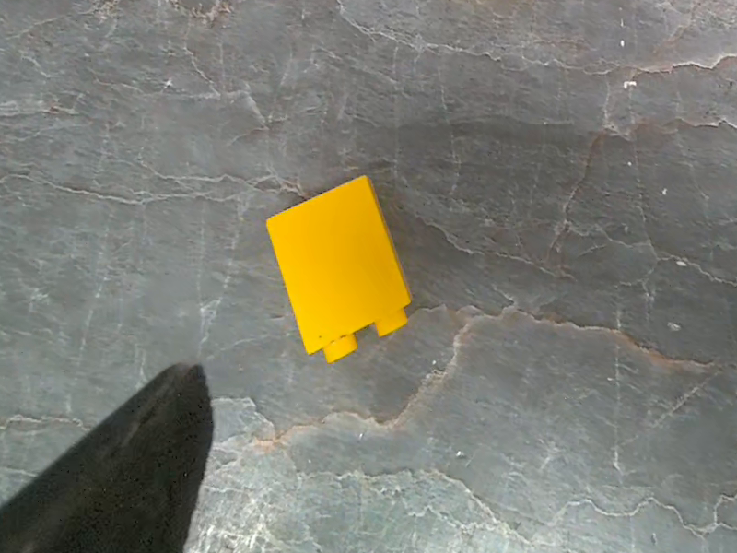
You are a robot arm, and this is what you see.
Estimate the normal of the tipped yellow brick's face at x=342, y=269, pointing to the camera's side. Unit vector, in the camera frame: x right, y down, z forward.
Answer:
(-0.12, 0.02, -0.99)
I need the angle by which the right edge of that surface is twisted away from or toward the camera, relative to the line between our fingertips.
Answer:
5° away
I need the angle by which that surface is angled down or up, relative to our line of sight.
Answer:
1° down
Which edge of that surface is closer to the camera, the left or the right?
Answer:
right
